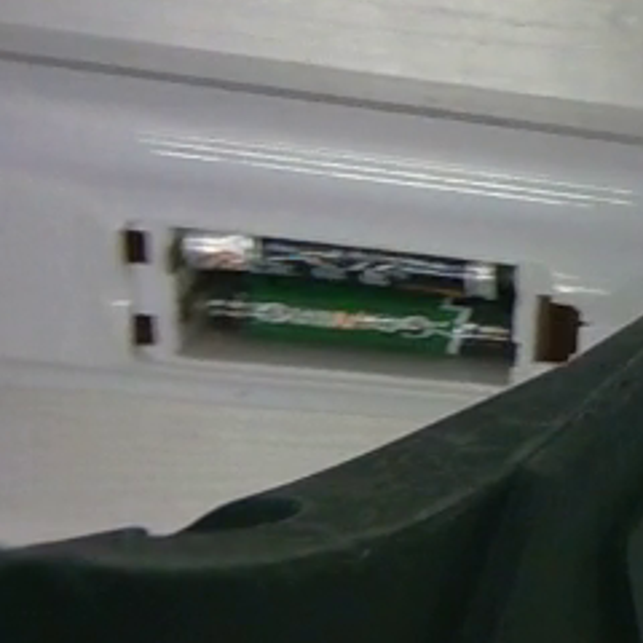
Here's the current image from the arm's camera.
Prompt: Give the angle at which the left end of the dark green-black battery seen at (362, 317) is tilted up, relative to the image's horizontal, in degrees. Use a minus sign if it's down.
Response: 5

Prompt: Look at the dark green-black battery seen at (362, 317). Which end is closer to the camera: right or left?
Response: right

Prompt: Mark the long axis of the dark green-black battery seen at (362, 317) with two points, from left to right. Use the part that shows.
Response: (185, 301) and (520, 331)

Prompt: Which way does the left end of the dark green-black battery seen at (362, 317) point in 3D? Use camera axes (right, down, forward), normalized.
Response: [-0.93, -0.13, 0.34]

